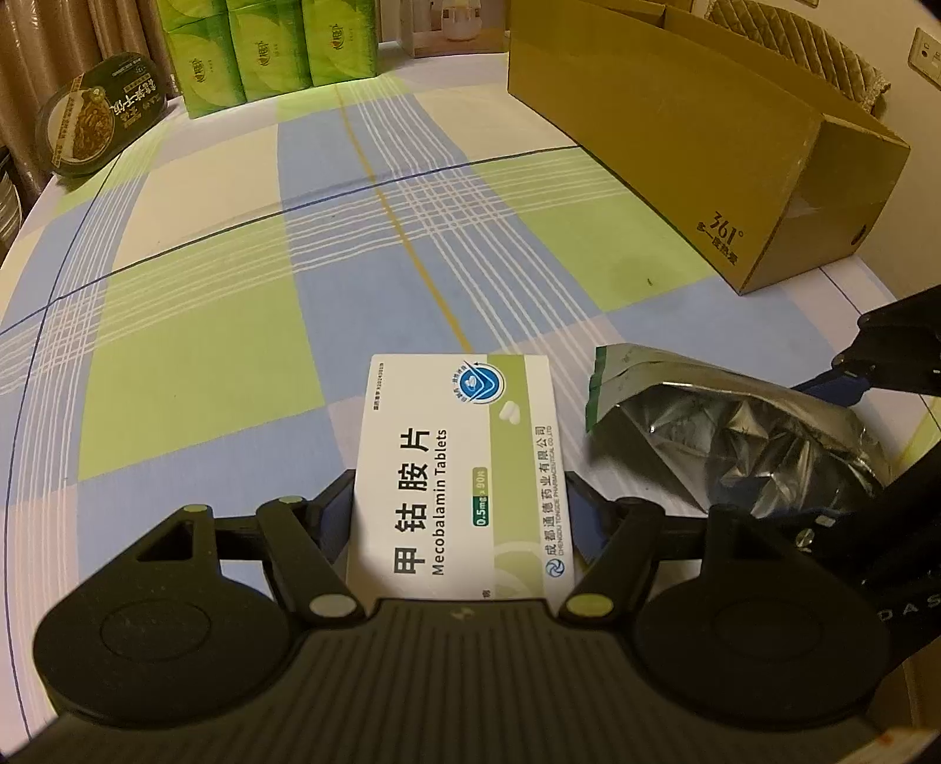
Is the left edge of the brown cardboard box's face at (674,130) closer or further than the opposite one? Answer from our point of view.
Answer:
Further
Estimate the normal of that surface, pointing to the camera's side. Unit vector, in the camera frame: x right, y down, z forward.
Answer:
[-0.92, 0.33, -0.19]
